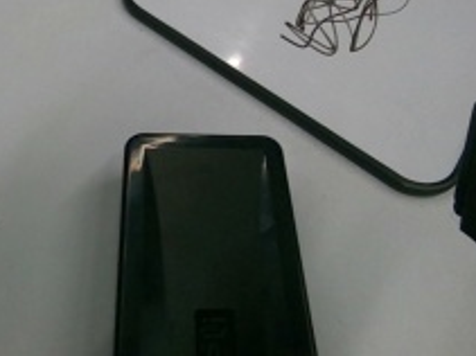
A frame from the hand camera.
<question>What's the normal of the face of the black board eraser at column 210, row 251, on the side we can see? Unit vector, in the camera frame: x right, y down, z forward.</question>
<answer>[0.13, -0.45, -0.88]</answer>
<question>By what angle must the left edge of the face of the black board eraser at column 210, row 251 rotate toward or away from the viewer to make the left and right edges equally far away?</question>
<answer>turn it 5 deg away from the viewer</answer>
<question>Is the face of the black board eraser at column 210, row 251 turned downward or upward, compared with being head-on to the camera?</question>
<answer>up</answer>
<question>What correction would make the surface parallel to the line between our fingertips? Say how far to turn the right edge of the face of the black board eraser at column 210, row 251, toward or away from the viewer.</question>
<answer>turn it 2 deg toward the viewer</answer>
